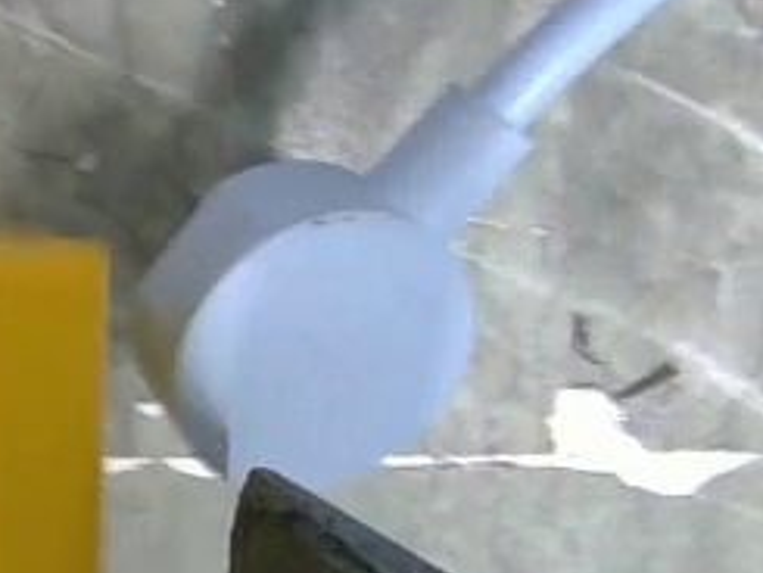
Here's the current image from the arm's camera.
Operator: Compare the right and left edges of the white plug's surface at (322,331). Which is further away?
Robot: Right.
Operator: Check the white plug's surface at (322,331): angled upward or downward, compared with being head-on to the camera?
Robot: Down.
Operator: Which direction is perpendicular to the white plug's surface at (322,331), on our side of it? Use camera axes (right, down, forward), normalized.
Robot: x=0.40, y=0.33, z=-0.85
